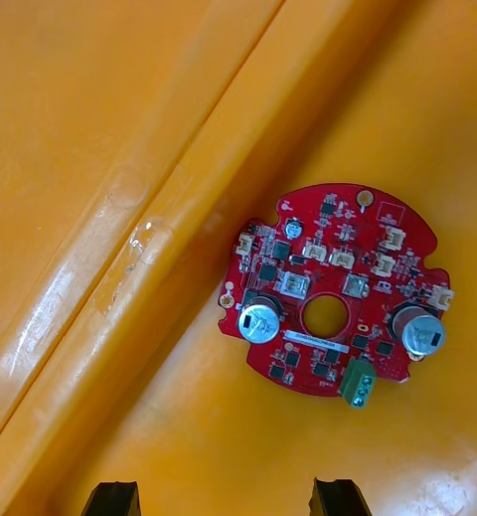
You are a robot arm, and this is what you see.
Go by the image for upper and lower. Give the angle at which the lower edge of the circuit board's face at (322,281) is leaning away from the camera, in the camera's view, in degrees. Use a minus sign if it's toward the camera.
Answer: 12
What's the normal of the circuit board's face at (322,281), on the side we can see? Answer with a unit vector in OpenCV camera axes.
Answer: x=-0.09, y=0.14, z=-0.99
